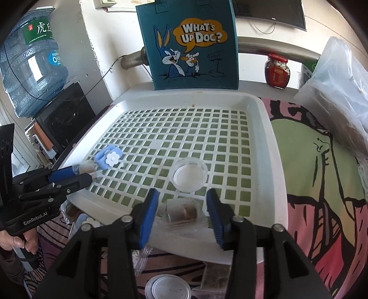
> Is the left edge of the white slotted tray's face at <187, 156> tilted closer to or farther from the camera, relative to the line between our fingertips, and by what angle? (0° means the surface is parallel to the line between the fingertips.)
10° farther from the camera.
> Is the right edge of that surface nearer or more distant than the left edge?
Nearer.
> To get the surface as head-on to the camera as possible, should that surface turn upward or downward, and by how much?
Turn it 42° downward.
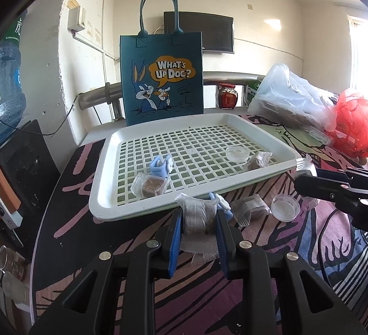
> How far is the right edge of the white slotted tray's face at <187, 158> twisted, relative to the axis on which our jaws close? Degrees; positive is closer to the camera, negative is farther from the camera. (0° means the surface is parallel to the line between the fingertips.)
1
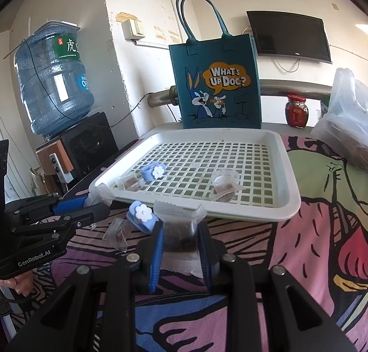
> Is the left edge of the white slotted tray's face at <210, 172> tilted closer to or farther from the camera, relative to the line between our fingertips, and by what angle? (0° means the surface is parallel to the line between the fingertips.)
11° farther from the camera.
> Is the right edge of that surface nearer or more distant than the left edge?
Nearer.
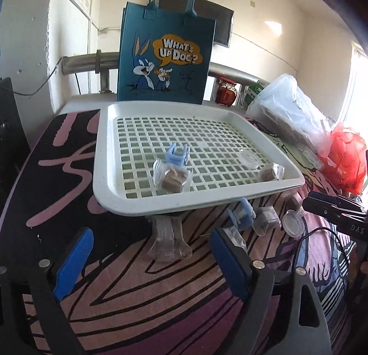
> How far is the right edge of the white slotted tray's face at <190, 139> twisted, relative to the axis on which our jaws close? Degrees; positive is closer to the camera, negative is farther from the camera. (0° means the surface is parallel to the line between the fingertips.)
-4
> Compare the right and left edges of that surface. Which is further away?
The right edge.
